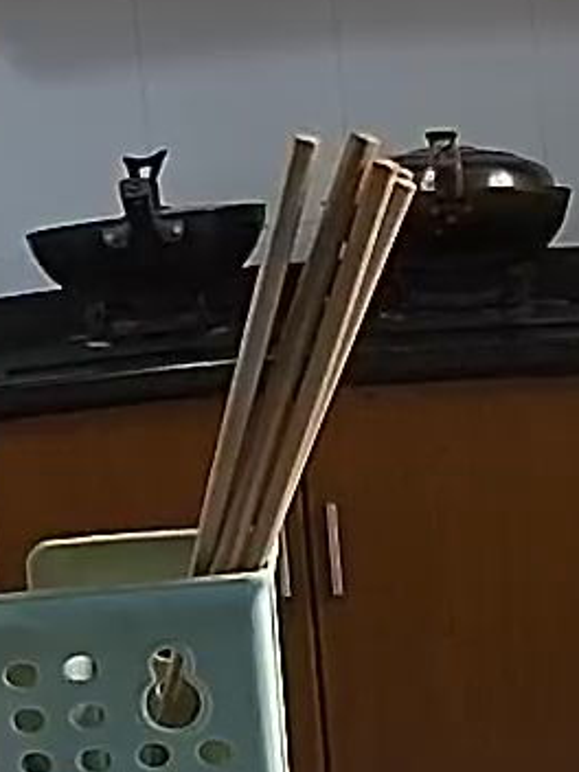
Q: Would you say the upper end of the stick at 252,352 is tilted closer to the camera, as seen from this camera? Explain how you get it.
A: Ends: upper 308,135; lower 198,572
Axis, lower to upper (right, down, forward): [0.24, -0.90, -0.36]
Result: yes
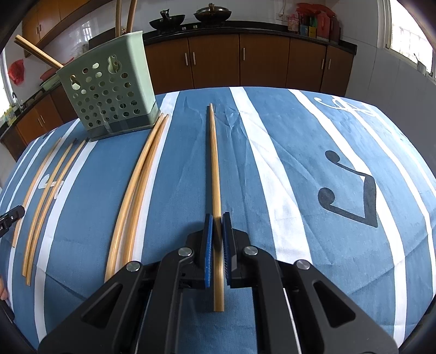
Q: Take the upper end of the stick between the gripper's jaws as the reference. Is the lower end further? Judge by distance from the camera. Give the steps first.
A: Ends: lower 221,311; upper 212,103
Axis, upper to lower (right, down, forward): [0.04, 0.77, -0.63]
Result: no
